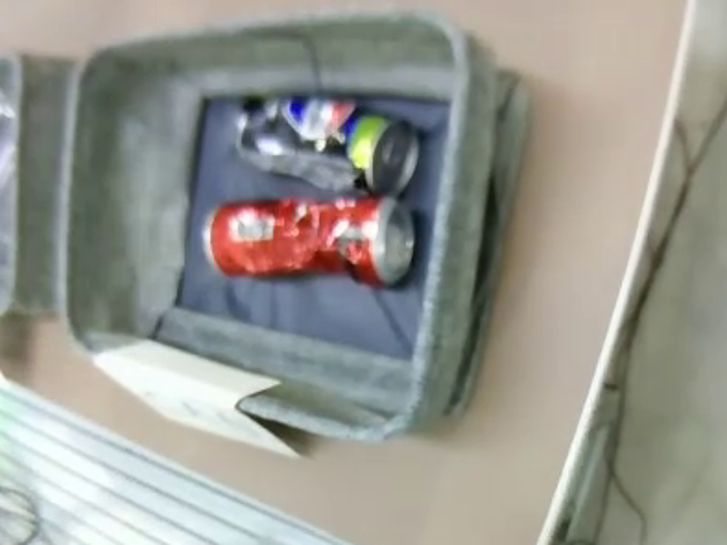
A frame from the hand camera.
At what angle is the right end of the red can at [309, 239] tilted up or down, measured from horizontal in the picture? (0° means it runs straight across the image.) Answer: Down by 2 degrees.
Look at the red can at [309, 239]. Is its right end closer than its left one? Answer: Yep.
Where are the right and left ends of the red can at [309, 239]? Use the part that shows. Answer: [414, 244] and [205, 237]
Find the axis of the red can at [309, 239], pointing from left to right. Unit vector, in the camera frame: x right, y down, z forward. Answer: [0.89, 0.07, -0.45]
